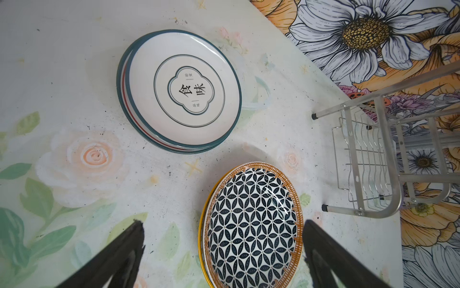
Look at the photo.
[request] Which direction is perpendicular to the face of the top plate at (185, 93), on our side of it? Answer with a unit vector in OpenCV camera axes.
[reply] [0.48, -0.17, -0.86]
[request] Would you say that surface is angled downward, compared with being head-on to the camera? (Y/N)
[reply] N
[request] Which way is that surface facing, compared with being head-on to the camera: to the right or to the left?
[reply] right
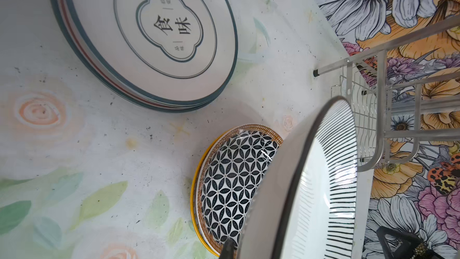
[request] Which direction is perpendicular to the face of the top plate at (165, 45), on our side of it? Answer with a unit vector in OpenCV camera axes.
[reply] [0.53, -0.08, -0.85]
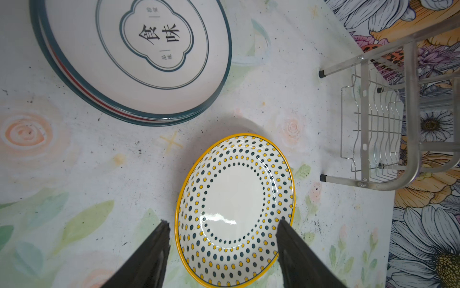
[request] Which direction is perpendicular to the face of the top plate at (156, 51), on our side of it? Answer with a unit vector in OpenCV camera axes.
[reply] [0.49, -0.02, -0.87]
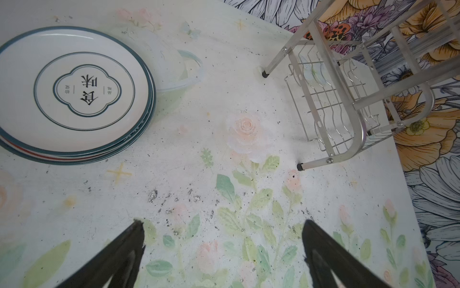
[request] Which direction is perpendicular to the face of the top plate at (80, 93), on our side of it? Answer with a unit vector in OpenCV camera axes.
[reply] [0.37, -0.26, -0.89]
